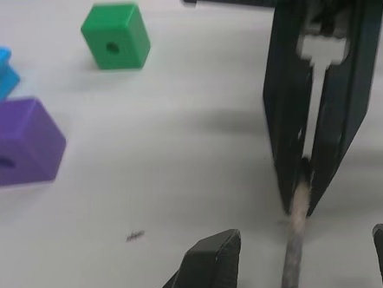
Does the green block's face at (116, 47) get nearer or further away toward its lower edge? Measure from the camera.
further away
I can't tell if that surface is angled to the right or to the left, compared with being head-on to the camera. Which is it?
to the left
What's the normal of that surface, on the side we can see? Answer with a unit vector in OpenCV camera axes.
[-0.07, 0.76, -0.64]
